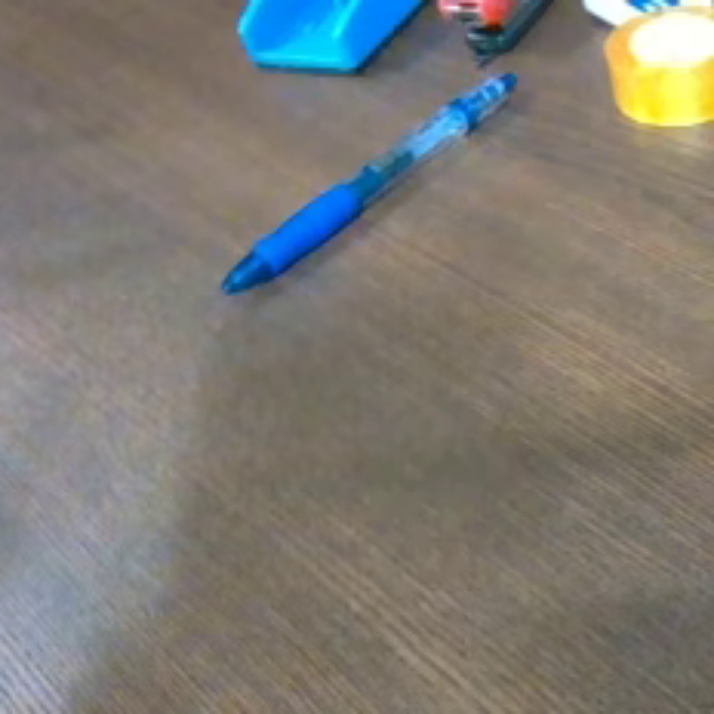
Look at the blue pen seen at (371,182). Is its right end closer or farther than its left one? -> Farther
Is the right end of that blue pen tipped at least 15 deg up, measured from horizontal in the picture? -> Yes
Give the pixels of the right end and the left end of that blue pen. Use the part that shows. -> (514,77) and (226,291)
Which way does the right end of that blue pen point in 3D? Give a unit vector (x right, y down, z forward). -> (0.68, -0.62, 0.38)
